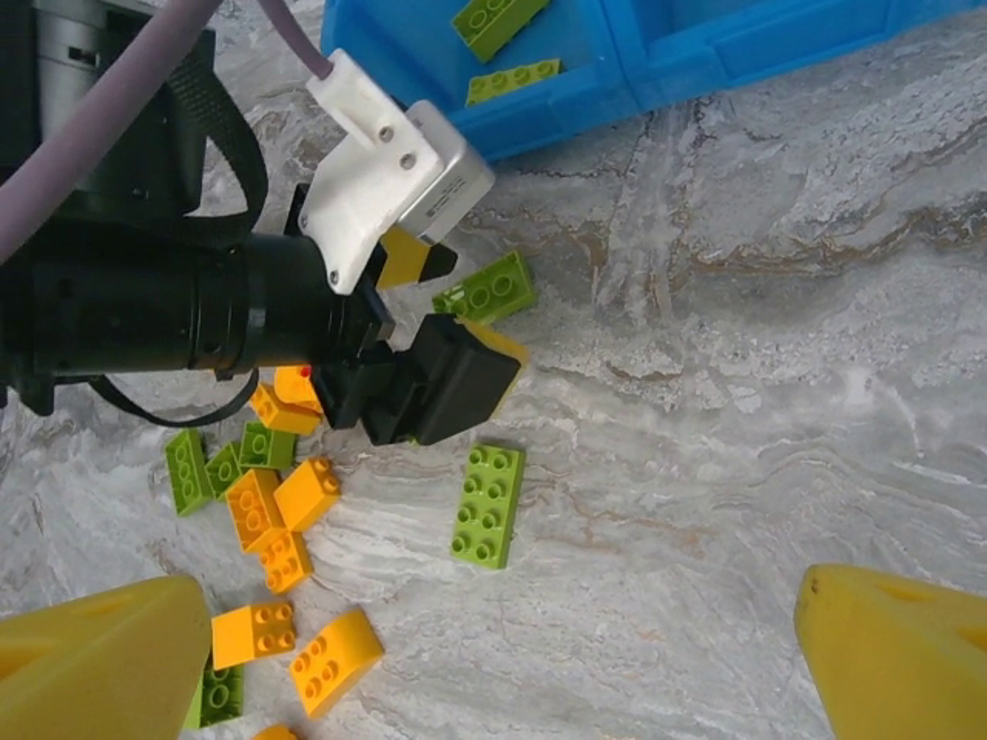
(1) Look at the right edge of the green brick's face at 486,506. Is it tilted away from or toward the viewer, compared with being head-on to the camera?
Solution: Toward the viewer.
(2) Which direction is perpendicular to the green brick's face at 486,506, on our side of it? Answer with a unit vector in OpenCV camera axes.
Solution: [-0.49, -0.23, -0.84]
